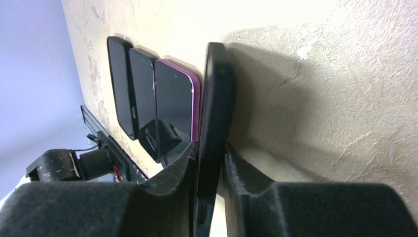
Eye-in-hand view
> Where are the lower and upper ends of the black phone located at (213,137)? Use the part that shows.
(201,236) and (225,43)
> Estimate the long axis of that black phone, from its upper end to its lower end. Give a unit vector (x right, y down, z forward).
[-0.10, 0.93, 0.35]
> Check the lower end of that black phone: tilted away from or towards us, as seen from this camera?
away
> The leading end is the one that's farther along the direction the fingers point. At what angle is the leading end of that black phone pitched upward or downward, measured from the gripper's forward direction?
up by 60 degrees
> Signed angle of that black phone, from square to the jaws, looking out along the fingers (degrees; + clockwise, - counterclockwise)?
7
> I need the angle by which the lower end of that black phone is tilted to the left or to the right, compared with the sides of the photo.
left by 7 degrees
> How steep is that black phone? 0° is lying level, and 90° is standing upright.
6 degrees
